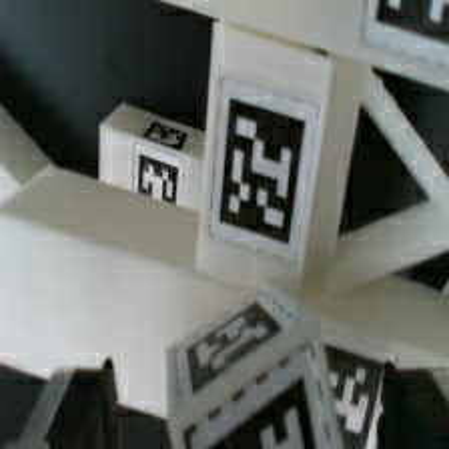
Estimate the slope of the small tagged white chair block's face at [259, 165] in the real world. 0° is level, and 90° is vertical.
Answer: 2°
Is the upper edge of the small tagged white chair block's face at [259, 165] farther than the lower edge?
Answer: nope
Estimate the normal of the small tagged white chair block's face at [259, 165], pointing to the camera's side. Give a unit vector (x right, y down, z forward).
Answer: (-0.09, 0.35, -0.93)
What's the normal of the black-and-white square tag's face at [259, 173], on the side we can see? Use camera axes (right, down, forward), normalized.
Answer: (-0.09, 0.35, -0.93)
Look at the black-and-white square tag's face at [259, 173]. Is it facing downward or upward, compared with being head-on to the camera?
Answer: down
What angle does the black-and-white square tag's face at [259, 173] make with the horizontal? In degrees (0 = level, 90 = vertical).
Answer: 1°
